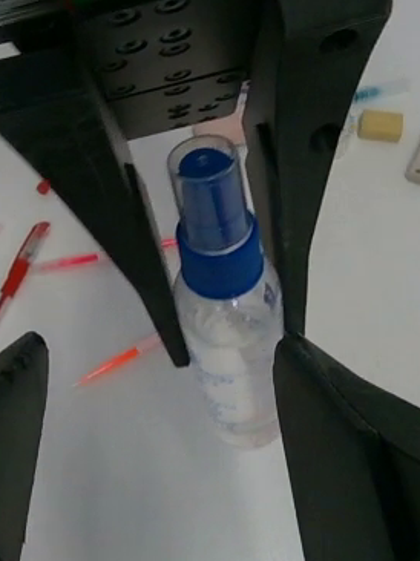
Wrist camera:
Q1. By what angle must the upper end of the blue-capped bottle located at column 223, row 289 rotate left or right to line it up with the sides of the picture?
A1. turn it 8 degrees right

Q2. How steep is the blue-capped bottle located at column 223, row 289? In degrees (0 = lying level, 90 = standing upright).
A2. 69 degrees

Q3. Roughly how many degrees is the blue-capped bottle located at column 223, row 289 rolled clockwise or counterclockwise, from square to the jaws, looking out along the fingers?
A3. 9 degrees counterclockwise

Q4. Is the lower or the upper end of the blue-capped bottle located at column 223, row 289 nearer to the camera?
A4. upper

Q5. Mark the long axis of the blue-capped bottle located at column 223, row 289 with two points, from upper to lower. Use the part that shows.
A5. column 202, row 136 and column 245, row 448

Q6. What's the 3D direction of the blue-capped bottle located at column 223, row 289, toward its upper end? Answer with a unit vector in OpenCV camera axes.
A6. x=-0.11, y=-0.71, z=-0.69

